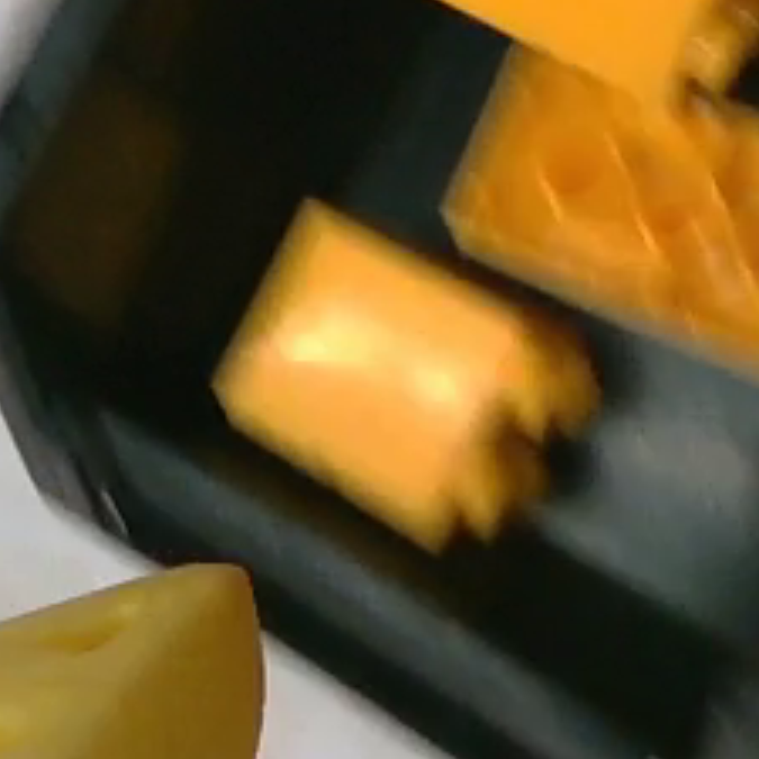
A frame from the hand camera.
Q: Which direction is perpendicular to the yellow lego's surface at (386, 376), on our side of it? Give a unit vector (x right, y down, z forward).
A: [-0.43, -0.02, -0.90]
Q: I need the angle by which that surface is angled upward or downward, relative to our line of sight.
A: Up by 1 deg.
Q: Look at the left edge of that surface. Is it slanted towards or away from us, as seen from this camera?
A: Away.
